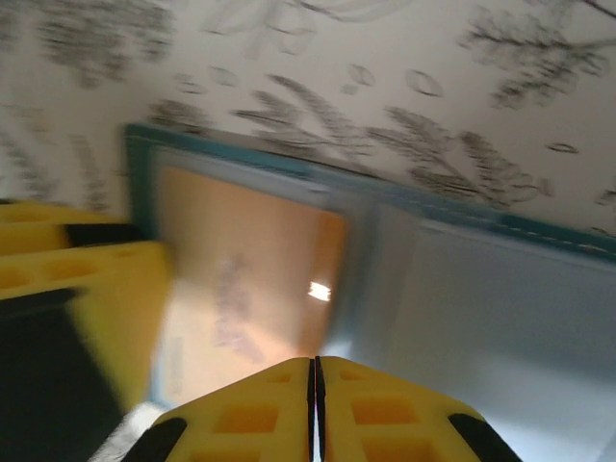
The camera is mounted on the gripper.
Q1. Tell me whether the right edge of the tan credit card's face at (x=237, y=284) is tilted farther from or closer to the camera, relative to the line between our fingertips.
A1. closer to the camera

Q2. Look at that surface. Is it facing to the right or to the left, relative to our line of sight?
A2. to the left

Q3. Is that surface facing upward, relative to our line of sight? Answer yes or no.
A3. no

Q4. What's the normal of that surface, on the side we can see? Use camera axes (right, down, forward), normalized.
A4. x=-0.38, y=0.28, z=-0.88

